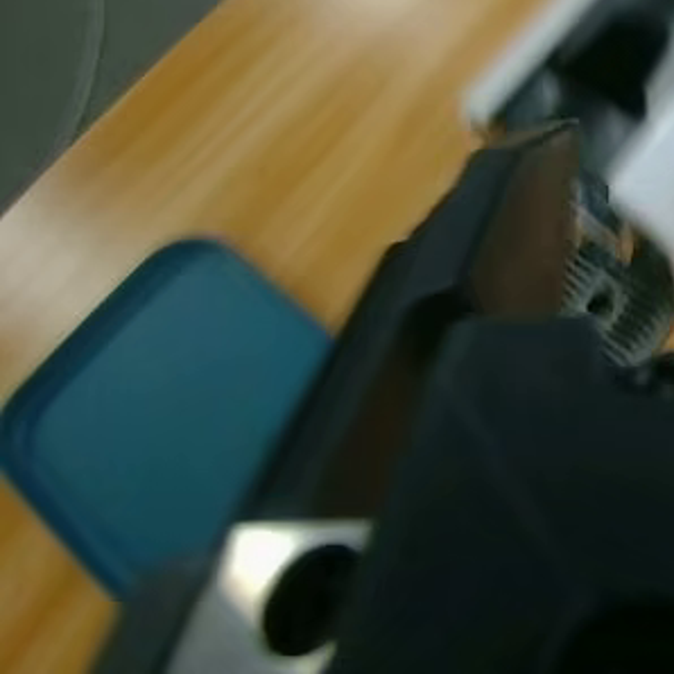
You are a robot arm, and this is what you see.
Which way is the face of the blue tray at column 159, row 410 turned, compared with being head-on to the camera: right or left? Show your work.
Normal (right, down, forward): (-0.45, -0.14, -0.88)
Result: left
